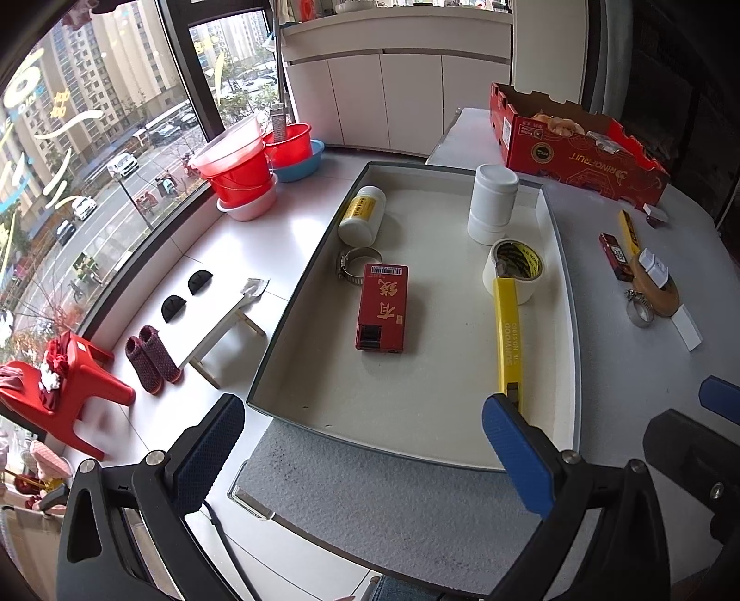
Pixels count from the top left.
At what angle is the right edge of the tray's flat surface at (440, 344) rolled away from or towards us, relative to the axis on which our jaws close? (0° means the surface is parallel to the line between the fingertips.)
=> towards by 8 degrees
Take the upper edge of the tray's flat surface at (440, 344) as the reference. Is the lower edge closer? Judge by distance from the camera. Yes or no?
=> yes
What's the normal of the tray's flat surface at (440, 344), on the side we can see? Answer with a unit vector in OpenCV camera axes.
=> [-0.10, -0.57, -0.82]
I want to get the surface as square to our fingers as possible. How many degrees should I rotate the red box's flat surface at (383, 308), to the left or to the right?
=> turn it right by 6 degrees
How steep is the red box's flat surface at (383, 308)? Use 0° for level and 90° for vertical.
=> 11 degrees
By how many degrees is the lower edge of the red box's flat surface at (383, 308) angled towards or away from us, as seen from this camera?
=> towards by 23 degrees
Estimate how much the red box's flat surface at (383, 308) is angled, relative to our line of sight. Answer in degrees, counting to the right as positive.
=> 0
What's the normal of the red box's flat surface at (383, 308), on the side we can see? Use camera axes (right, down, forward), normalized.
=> [-0.05, -0.41, -0.91]
